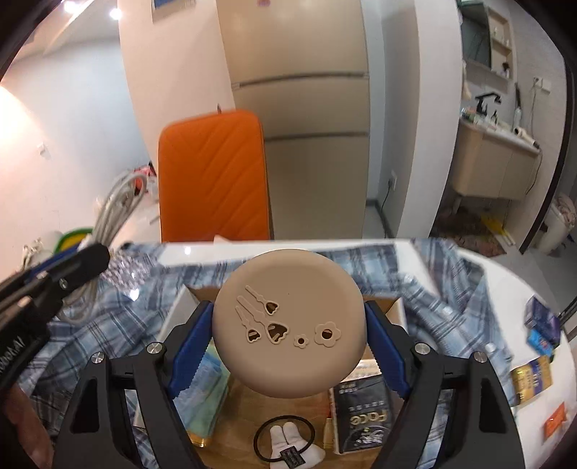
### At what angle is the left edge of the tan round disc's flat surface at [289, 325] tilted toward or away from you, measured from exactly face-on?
2 deg away from me

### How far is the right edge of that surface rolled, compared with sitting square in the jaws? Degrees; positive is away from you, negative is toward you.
-2

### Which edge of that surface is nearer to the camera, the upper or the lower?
the lower edge

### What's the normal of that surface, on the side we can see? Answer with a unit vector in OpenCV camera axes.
x=-0.03, y=-0.59, z=-0.81

